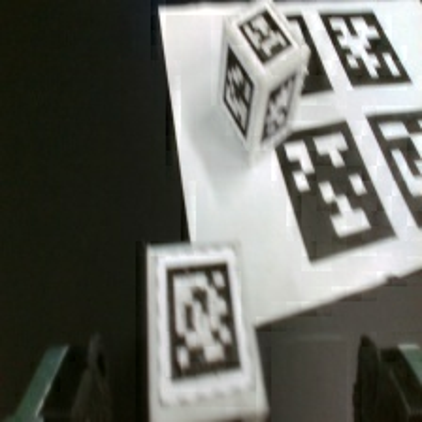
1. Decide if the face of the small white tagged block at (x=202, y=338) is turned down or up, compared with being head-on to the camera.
up
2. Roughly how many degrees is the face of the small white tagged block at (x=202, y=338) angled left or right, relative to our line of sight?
5 degrees right
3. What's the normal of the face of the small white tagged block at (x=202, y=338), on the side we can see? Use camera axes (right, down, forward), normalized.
(0.11, -0.64, -0.76)
